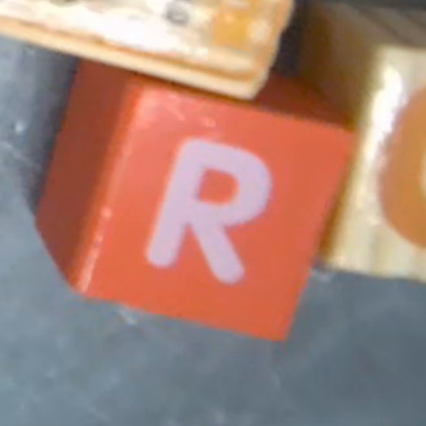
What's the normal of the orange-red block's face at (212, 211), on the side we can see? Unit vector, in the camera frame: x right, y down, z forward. (0.41, 0.52, -0.75)
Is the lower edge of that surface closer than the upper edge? No.
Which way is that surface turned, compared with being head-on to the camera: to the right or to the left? Right.
